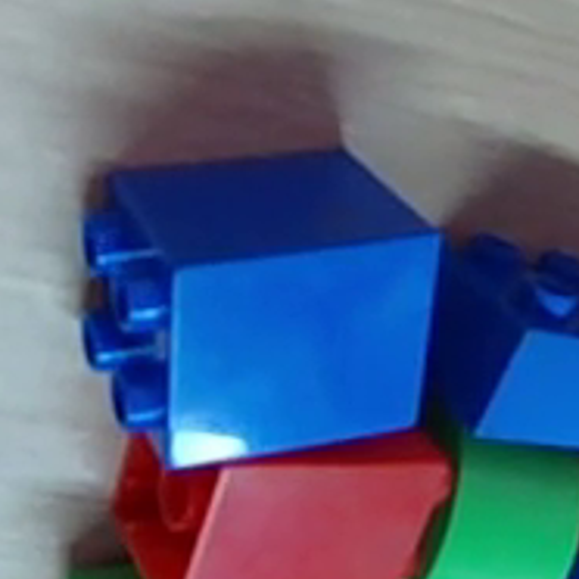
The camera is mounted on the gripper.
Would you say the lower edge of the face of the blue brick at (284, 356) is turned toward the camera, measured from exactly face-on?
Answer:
no
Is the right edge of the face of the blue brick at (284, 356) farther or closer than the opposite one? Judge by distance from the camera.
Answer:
farther
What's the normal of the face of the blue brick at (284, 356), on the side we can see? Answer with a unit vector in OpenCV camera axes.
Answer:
[0.39, 0.43, -0.82]
